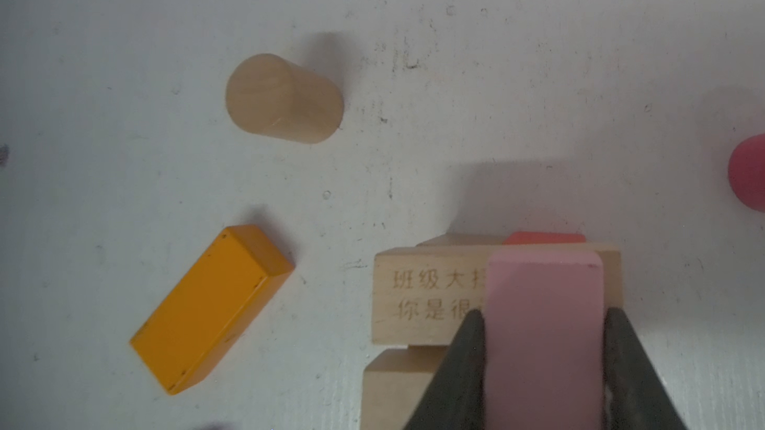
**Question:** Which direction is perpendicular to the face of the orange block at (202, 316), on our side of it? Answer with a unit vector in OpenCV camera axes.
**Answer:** x=-0.46, y=0.07, z=-0.88

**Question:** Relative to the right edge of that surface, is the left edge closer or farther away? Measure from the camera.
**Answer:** Farther away.

